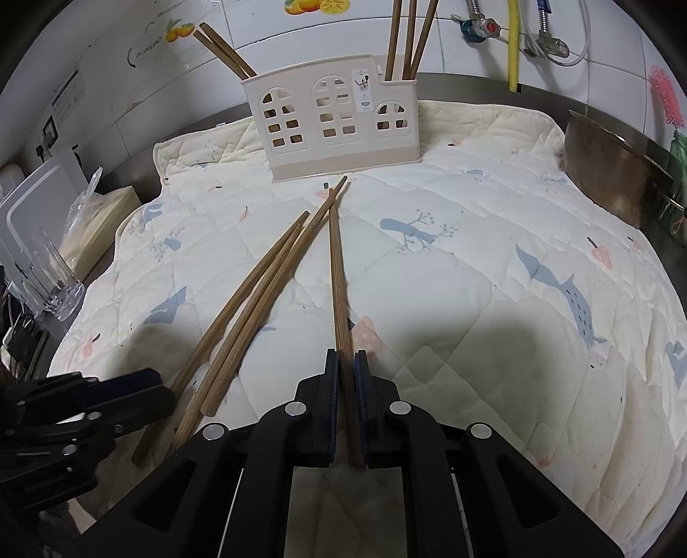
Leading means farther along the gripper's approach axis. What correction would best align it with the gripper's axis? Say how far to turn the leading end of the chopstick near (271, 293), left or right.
Turn it left by 21 deg.
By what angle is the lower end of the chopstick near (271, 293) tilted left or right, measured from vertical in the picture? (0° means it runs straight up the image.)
Left by 31 deg.
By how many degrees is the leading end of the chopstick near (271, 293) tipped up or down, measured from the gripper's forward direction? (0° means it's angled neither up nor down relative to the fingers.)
Up by 36 deg.
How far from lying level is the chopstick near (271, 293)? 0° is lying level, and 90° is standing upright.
0 deg.
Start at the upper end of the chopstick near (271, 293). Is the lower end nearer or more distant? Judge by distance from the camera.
Nearer.
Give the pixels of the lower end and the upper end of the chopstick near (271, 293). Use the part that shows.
(206, 416) and (347, 176)
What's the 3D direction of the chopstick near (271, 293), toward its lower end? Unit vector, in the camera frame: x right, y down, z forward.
x=-0.29, y=0.71, z=-0.65
